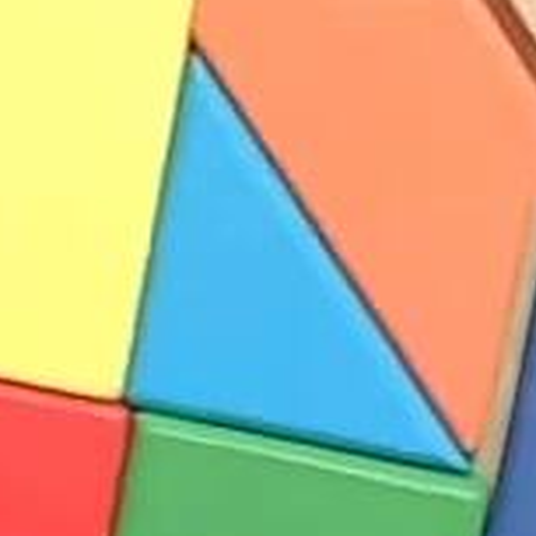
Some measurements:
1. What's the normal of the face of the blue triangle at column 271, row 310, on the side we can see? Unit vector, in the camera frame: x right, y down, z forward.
(-0.14, -0.01, -0.99)
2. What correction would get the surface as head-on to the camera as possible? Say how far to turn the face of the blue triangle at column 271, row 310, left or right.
Turn it right by 8°.
